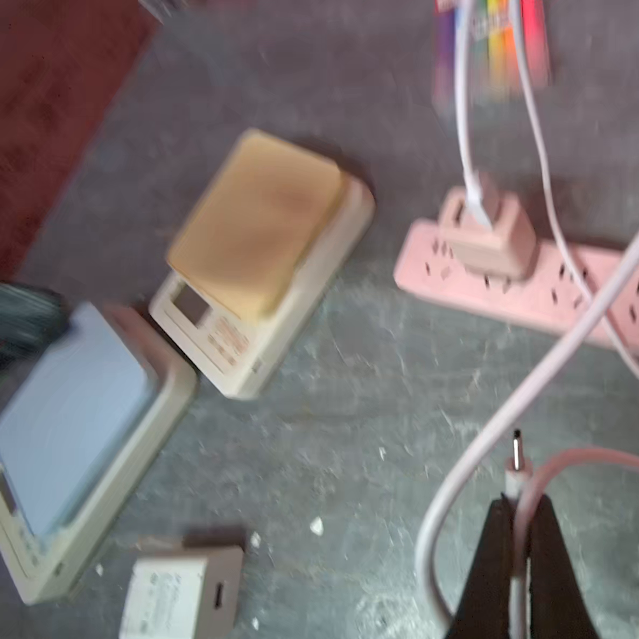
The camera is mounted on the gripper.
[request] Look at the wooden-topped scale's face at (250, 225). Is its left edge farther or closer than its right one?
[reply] farther
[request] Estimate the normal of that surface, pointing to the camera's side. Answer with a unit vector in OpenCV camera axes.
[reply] [-0.67, -0.27, -0.69]
